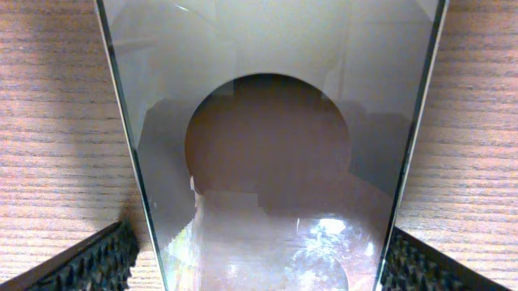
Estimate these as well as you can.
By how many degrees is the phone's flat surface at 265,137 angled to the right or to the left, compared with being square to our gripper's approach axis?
Left by 1 degree
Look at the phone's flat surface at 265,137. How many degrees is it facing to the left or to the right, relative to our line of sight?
0 degrees
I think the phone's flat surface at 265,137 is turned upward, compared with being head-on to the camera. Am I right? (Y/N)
N
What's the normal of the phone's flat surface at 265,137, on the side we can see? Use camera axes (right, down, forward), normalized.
x=-0.03, y=0.41, z=-0.91
